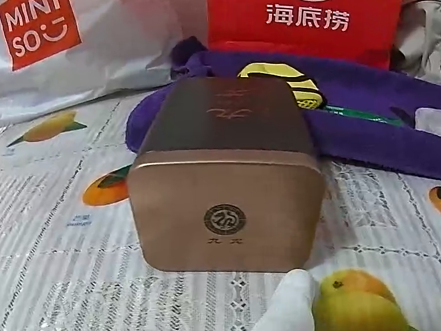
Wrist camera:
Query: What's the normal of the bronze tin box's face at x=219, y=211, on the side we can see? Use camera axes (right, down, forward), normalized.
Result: [-0.03, 0.47, -0.88]
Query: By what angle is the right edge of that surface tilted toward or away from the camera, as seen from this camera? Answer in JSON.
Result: {"direction": "toward", "degrees": 2}
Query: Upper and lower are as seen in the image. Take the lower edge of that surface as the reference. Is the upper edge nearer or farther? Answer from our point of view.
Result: nearer
